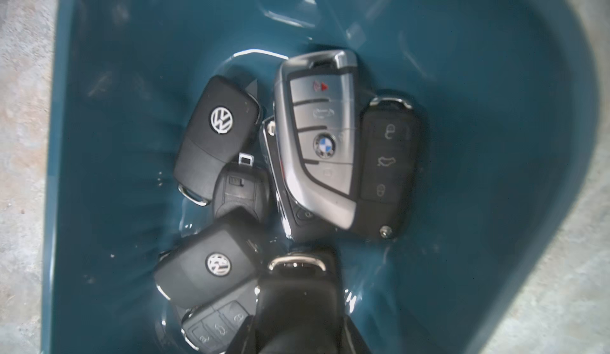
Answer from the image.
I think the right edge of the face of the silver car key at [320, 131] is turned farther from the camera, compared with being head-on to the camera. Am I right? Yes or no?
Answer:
Yes.
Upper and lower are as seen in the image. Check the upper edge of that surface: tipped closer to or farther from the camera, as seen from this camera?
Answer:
Farther.
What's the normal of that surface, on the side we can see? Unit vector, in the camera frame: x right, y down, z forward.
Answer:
[0.11, -0.09, -0.99]
